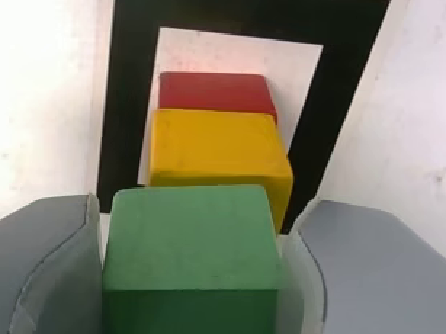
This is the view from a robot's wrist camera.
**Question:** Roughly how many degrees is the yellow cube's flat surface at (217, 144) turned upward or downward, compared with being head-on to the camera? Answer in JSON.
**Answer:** {"direction": "up", "degrees": 60}

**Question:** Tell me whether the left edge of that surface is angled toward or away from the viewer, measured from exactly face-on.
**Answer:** Toward

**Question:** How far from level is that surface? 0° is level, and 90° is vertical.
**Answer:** 88 deg

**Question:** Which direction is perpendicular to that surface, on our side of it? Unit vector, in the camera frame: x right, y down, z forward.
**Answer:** [0.11, -0.84, -0.53]

